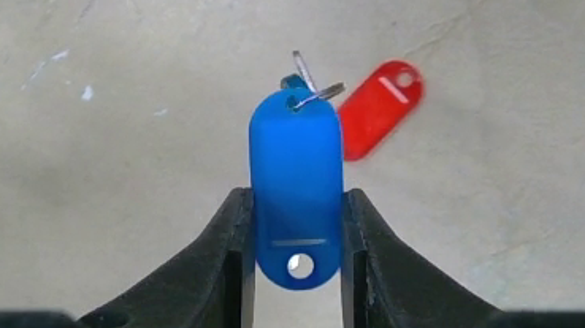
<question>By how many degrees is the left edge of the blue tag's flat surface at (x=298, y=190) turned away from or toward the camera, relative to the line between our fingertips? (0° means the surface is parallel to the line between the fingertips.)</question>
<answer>toward by 3 degrees</answer>
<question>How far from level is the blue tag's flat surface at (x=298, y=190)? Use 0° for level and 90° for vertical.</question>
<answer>15 degrees</answer>
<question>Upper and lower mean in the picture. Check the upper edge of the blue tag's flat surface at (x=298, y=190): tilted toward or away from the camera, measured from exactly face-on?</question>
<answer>toward</answer>
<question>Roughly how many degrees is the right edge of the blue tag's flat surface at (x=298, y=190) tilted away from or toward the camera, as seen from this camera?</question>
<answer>away by 2 degrees</answer>
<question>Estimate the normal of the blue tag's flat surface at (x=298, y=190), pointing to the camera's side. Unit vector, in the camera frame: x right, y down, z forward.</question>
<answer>x=0.03, y=0.18, z=-0.98</answer>
